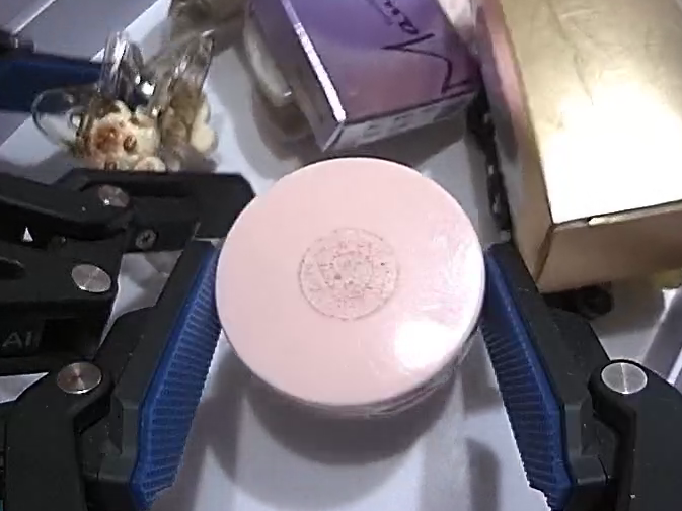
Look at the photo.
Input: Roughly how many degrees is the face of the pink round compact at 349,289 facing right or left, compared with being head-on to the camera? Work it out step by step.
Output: Normal (right, down, forward): [-0.14, -0.38, -0.91]
Result: 8° left
